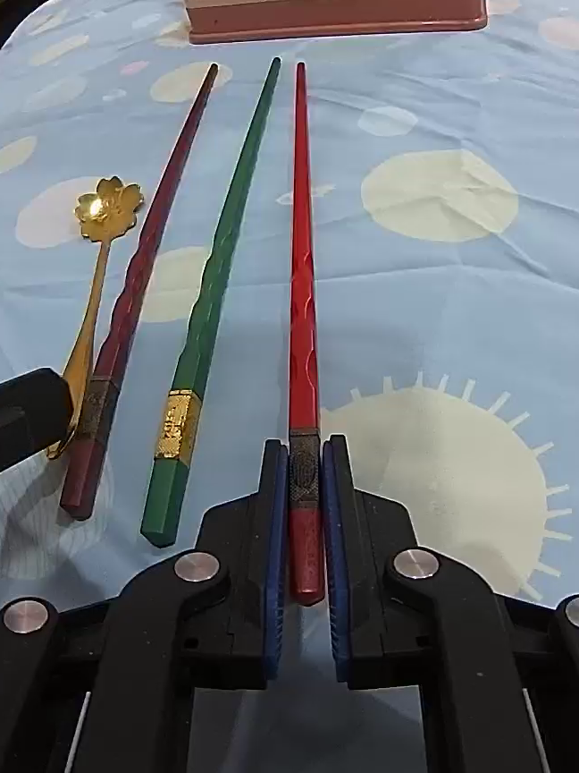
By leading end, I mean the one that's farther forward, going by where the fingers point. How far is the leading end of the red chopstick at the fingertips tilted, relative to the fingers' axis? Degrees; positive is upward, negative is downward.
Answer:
35
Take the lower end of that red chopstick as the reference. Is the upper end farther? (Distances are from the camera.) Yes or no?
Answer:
Yes.
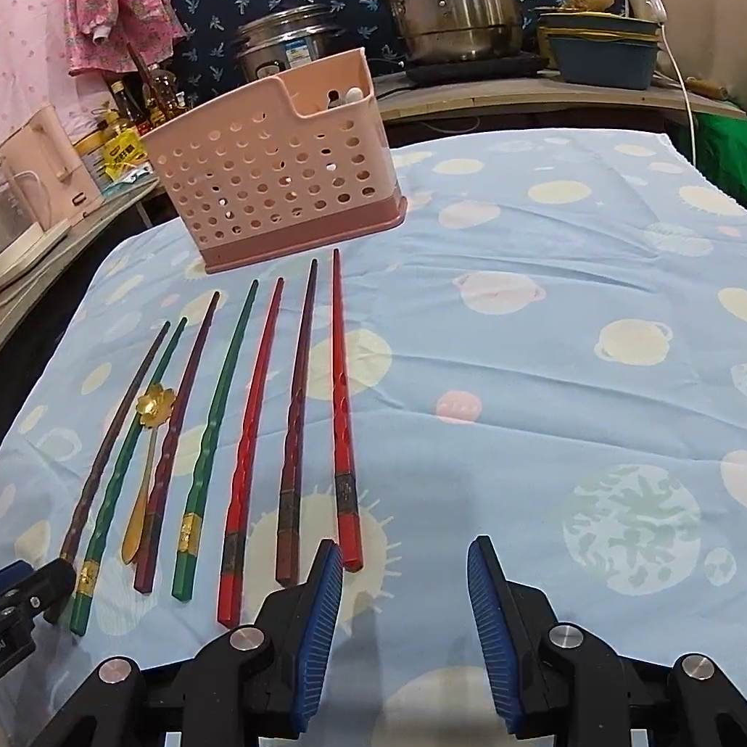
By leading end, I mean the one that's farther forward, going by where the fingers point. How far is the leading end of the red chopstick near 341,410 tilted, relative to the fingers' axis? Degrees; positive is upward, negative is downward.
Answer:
36
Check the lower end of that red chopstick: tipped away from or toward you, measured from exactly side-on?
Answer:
Toward me.
